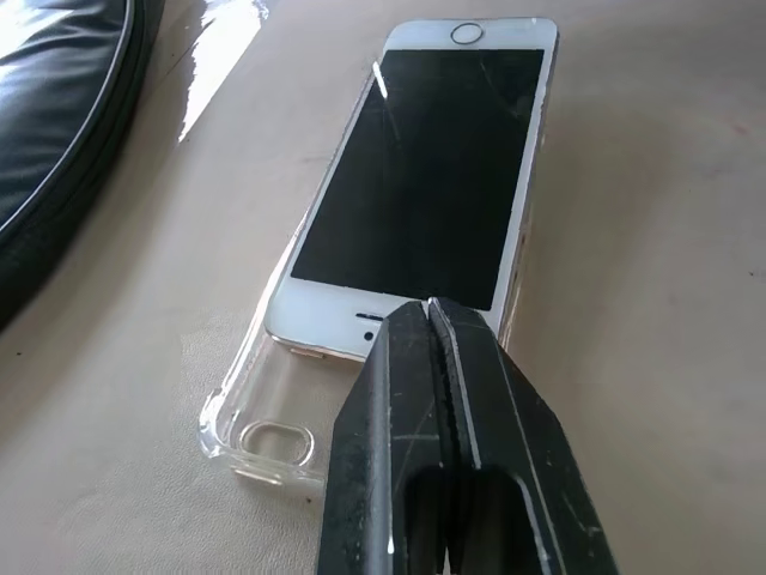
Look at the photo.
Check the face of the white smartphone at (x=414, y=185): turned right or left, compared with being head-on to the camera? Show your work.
Normal (right, down, forward): (-0.22, -0.47, -0.85)
Result: Left
